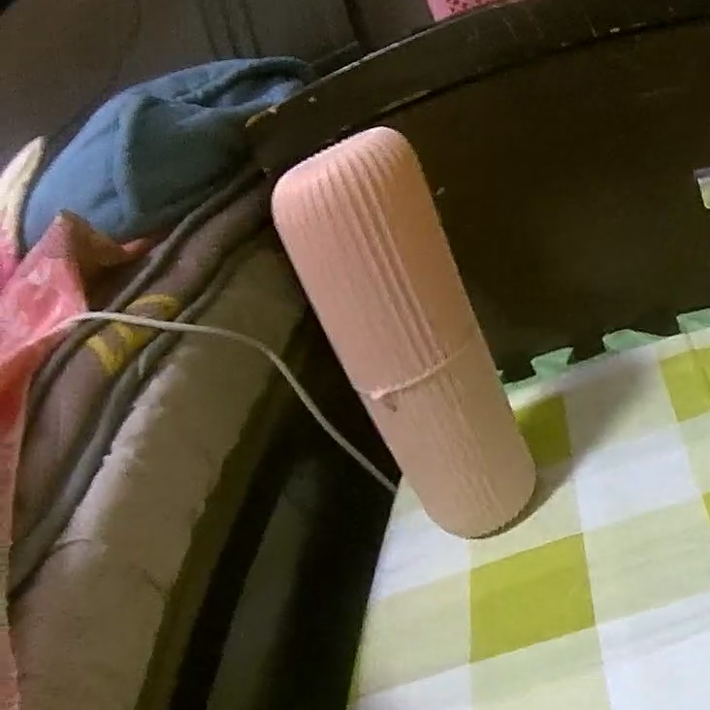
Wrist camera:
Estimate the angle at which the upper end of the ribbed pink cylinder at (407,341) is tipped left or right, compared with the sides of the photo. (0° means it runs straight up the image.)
left by 26 deg

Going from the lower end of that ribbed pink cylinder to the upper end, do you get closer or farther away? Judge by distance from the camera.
closer

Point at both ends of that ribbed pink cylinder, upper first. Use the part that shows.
(323,150) and (505,530)

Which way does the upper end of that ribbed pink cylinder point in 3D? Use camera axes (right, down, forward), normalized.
x=-0.47, y=-0.81, z=-0.36

